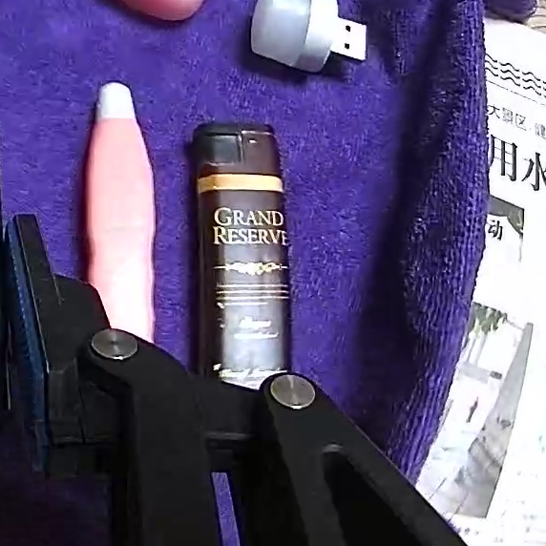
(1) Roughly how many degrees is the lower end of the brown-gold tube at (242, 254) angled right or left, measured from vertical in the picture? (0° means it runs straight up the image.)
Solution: 0 deg
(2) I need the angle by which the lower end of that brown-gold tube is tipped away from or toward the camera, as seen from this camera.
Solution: 17 deg toward
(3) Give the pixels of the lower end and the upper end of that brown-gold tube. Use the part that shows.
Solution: (237, 388) and (237, 120)
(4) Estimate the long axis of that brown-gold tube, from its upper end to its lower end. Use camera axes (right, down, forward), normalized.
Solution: x=0.04, y=0.97, z=-0.24
